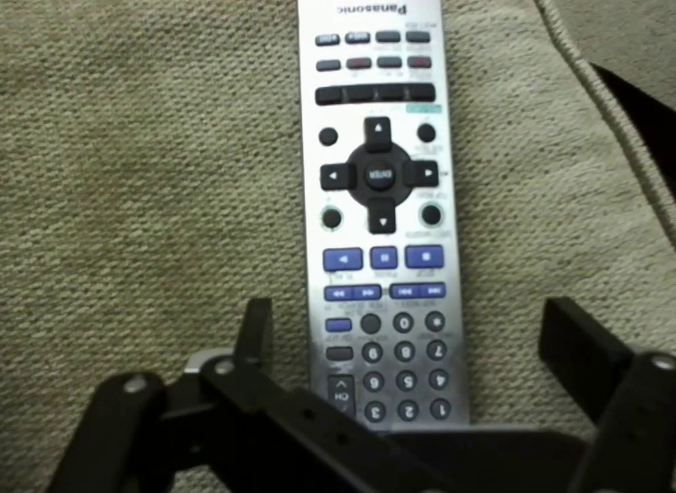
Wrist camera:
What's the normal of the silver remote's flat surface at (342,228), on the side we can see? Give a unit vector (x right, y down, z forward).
x=0.04, y=-0.12, z=-0.99
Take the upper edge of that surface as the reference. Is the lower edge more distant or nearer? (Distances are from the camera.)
Nearer.
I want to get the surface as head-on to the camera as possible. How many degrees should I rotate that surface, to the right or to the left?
Turn it 3 deg left.
